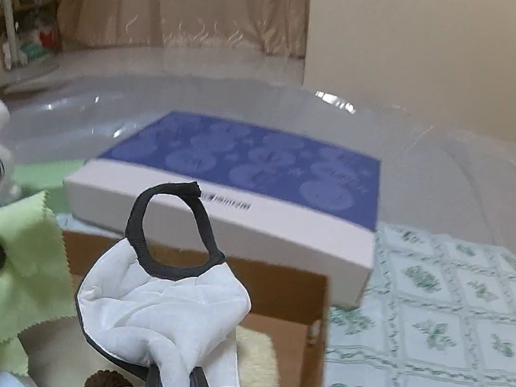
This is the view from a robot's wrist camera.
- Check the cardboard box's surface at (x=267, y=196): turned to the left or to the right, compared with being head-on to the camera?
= Right.
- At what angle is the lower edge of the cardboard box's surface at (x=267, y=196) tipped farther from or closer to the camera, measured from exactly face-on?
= Closer by 59 degrees.
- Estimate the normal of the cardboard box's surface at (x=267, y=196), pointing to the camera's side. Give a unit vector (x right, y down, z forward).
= x=0.10, y=-0.86, z=-0.51
